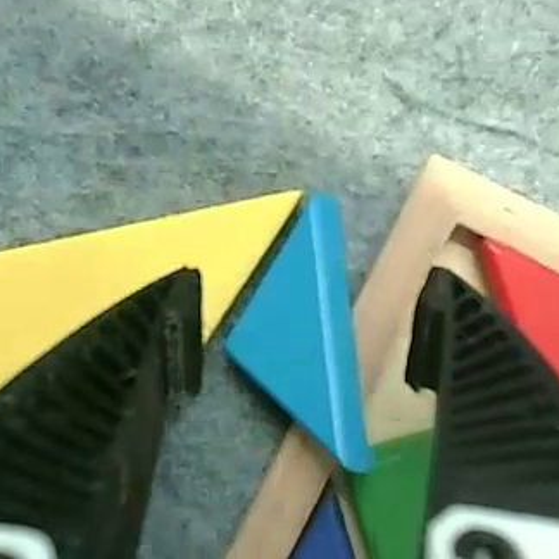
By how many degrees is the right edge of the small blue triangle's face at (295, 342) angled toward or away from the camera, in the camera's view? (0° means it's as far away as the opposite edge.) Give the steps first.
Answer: Normal (right, down, forward): x=-0.49, y=-0.01, z=-0.87
Result: Toward the camera by 28°.
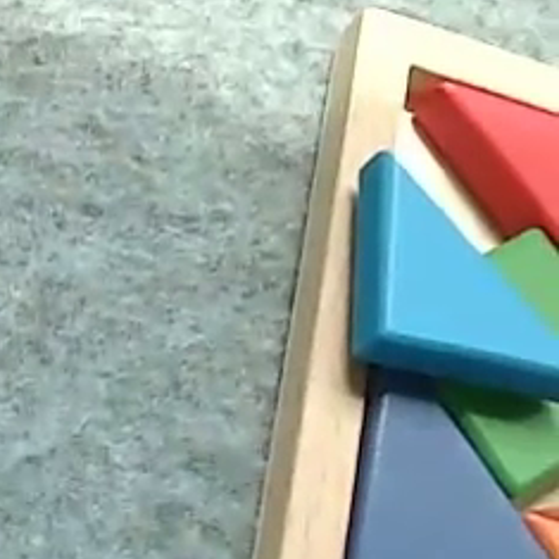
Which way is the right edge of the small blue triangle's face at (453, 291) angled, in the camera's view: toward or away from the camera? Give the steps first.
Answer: Normal (right, down, forward): x=0.46, y=-0.48, z=-0.75
Result: Away from the camera.
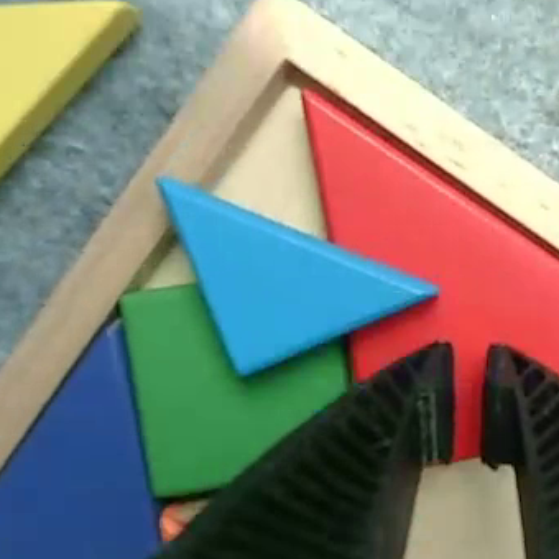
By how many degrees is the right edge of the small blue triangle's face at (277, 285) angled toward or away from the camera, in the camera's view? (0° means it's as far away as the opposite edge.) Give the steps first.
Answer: Normal (right, down, forward): x=-0.25, y=0.02, z=-0.97
Result: Toward the camera by 15°.
